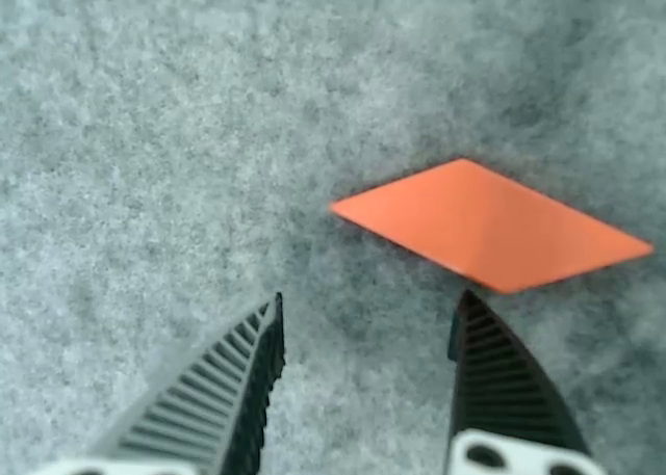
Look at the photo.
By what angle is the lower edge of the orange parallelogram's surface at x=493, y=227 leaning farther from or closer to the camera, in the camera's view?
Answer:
2 degrees farther
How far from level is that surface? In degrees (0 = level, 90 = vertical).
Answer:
3 degrees
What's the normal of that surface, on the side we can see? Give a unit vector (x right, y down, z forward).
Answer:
[-0.13, 0.05, -0.99]
